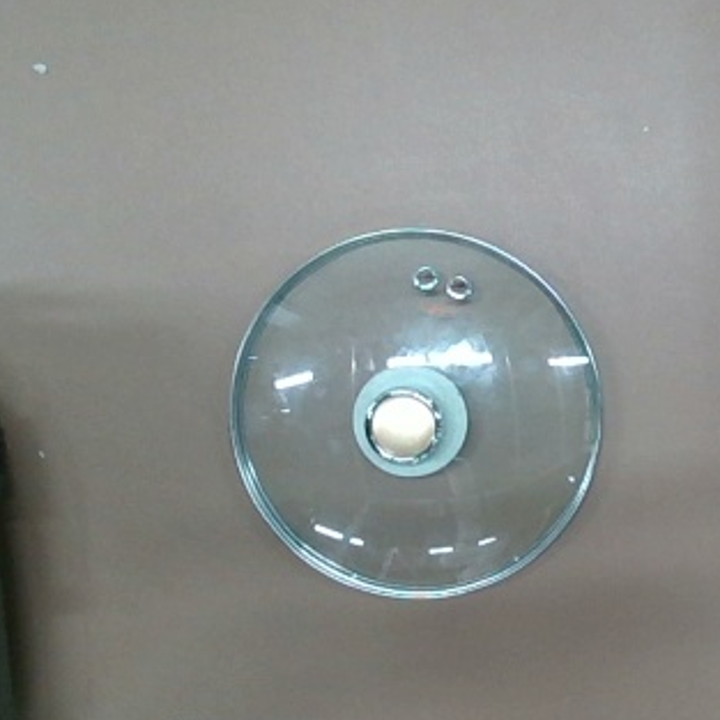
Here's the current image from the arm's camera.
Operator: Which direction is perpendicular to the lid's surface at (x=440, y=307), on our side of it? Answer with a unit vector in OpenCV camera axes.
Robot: (-0.19, 0.06, -0.98)
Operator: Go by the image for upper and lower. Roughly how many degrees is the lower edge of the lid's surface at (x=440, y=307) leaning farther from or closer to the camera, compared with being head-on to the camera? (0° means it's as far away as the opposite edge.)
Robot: 0°.
